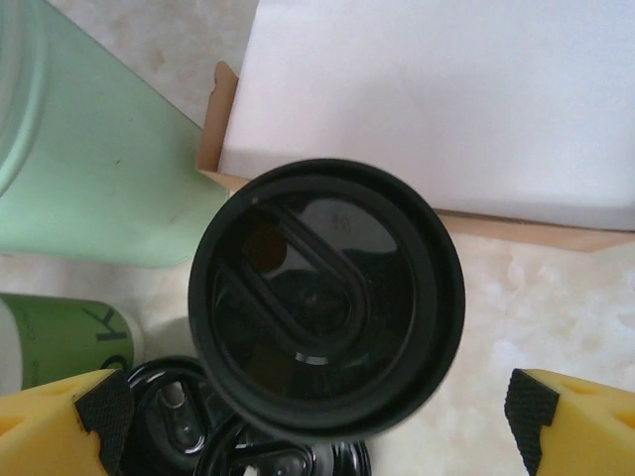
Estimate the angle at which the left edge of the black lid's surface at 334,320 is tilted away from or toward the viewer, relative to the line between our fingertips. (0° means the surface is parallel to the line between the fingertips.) 13° away from the viewer
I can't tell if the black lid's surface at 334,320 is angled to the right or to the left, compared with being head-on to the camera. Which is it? to the left
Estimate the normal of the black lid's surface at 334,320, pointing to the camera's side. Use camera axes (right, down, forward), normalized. (-0.22, -0.12, -0.97)
